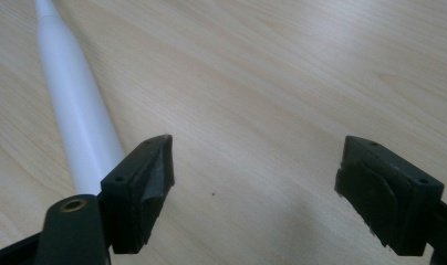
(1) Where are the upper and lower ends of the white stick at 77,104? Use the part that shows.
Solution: 42,0 and 105,190
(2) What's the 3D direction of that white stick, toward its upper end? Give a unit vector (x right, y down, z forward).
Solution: x=-0.46, y=-0.80, z=0.37
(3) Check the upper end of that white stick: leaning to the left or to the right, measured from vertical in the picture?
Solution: left
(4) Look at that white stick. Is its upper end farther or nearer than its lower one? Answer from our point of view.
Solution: farther
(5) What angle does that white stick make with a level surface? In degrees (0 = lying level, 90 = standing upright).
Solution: 2 degrees
